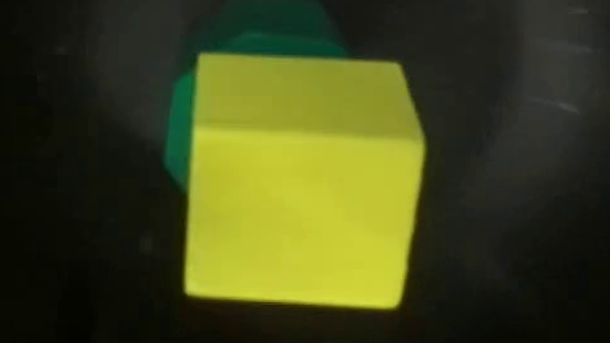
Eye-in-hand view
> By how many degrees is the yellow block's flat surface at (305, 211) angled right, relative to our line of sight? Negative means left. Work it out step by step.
Normal (right, down, forward): x=0.05, y=0.37, z=-0.93
Result: 3
